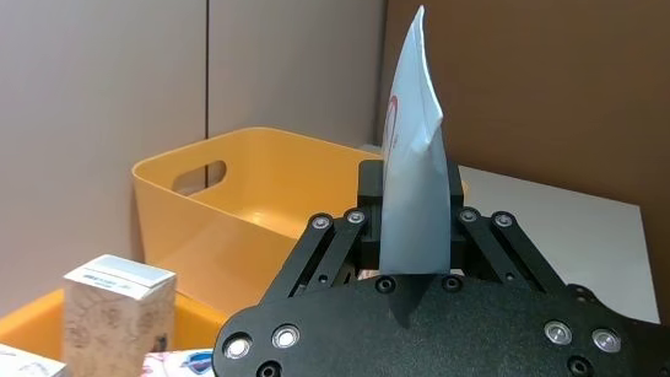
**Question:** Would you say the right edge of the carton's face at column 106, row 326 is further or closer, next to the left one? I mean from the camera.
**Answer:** Closer.

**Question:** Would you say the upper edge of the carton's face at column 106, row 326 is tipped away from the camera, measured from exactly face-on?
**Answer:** No.

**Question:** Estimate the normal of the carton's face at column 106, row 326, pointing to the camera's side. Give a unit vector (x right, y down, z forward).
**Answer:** x=-0.37, y=0.34, z=-0.86

